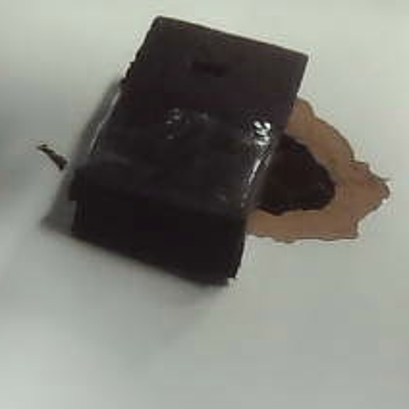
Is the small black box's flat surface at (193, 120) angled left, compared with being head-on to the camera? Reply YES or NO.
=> NO
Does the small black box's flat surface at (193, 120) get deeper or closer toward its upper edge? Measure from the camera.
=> Deeper
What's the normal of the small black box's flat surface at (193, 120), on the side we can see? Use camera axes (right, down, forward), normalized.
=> (0.29, -0.69, -0.66)
